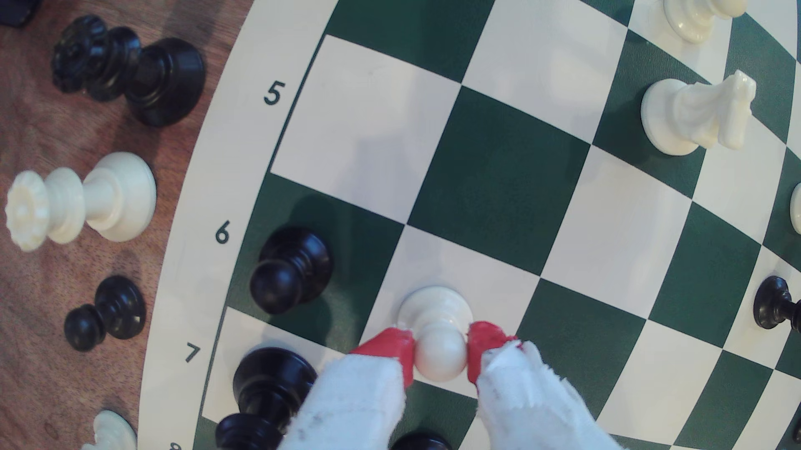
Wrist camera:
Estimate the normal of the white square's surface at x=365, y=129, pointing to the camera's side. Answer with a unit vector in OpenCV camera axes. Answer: x=0.01, y=0.12, z=-0.99
